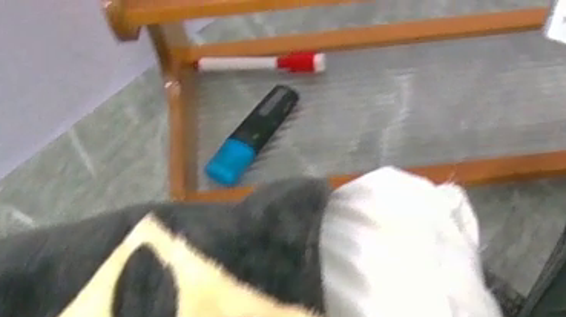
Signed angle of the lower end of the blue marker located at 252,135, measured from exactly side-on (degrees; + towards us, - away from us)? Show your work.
Ends: lower 214,181; upper 291,87
Axis, upper to lower (right, down, forward): (-0.51, 0.63, -0.58)
Result: 36
